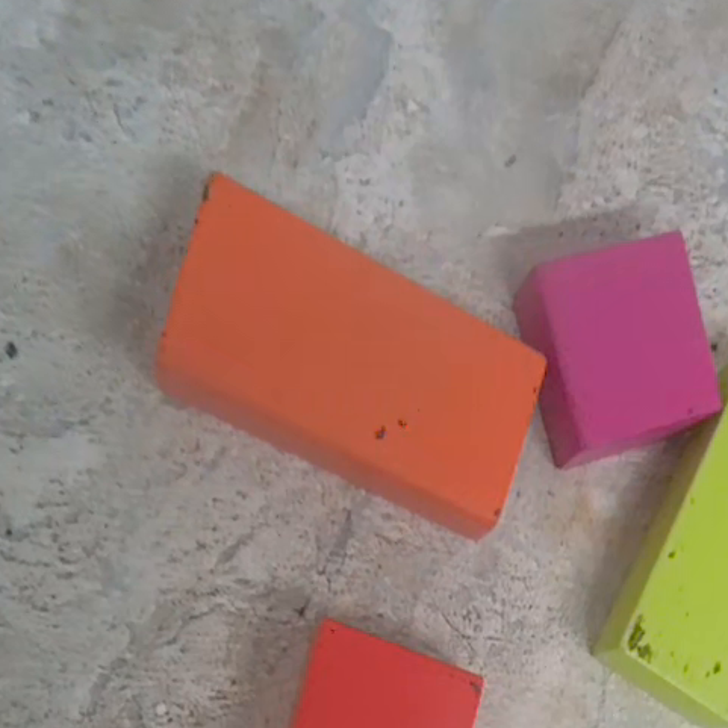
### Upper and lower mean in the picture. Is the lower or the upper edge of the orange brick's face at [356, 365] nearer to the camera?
The lower edge.

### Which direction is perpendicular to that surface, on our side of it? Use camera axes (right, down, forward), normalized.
[0.17, -0.31, -0.94]

